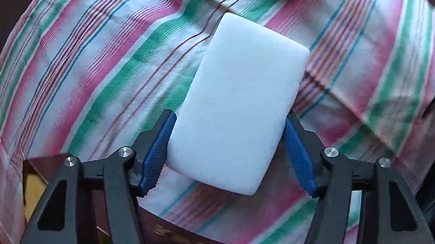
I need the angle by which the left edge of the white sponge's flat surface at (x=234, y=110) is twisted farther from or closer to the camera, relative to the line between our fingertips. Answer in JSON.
{"direction": "closer", "degrees": 1}
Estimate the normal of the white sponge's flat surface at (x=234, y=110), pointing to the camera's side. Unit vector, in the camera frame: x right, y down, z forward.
[-0.01, 0.14, -0.99]
